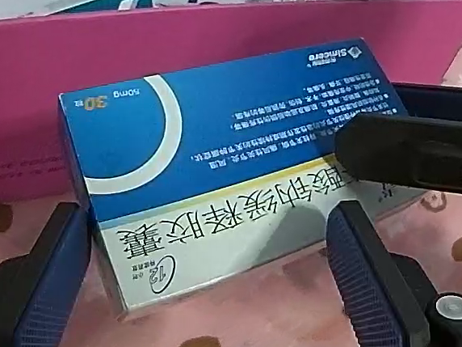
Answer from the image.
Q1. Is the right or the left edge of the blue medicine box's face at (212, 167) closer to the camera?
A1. the left edge

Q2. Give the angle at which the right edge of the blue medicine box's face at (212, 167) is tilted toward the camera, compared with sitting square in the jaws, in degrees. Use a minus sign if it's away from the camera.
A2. -12

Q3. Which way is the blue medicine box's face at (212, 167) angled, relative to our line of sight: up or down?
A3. up

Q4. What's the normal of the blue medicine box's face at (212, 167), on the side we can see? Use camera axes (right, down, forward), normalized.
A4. (0.26, -0.39, -0.88)

